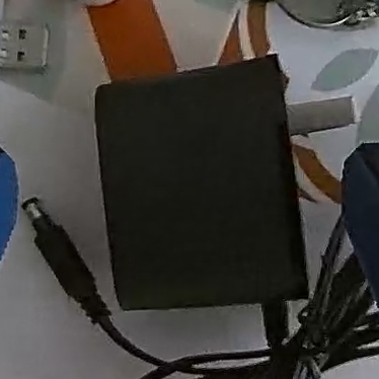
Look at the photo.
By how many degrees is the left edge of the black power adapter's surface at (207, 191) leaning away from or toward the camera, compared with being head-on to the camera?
away from the camera by 8 degrees

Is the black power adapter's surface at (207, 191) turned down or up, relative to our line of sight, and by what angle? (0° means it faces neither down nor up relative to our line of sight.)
down by 2 degrees

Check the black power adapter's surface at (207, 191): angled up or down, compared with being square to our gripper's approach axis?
up

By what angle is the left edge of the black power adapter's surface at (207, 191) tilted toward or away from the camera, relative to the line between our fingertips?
away from the camera by 11 degrees

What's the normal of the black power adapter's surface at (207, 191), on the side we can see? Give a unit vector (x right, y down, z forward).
x=-0.17, y=0.04, z=-0.99

